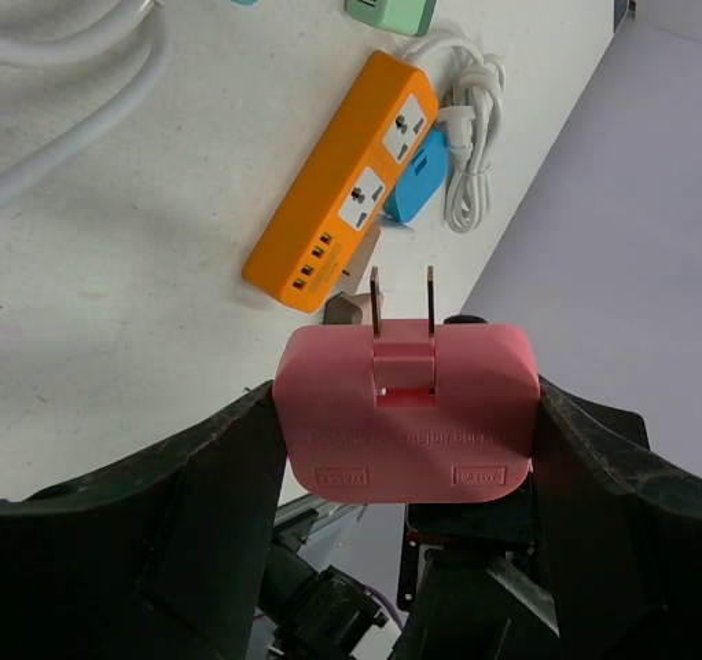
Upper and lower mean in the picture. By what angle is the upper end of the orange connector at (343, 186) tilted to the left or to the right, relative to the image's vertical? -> To the right by 31 deg.
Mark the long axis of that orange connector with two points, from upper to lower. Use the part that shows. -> (416, 66) and (275, 299)
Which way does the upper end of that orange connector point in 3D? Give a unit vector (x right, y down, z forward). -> x=0.51, y=-0.86, z=-0.08
